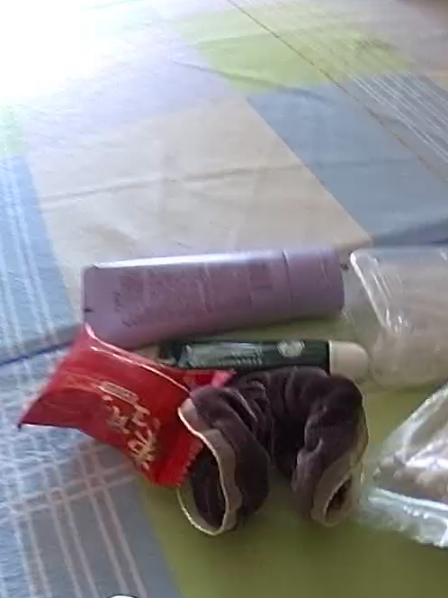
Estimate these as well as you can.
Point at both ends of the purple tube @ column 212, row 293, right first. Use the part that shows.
column 342, row 278 and column 83, row 314
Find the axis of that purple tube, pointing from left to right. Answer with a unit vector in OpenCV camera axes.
[0.99, -0.14, -0.10]
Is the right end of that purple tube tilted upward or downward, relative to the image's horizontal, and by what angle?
8° up
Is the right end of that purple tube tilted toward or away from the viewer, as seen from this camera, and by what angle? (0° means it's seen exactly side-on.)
7° toward
